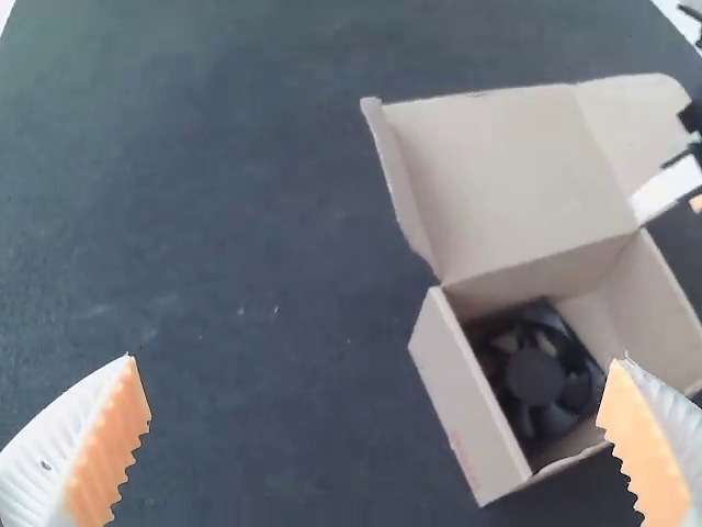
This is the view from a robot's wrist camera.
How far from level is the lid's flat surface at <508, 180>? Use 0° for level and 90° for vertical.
14°
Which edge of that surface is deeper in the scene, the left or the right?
right
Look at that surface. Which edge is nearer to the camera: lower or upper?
lower
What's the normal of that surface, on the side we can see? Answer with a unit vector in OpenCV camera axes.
[0.18, -0.36, -0.92]
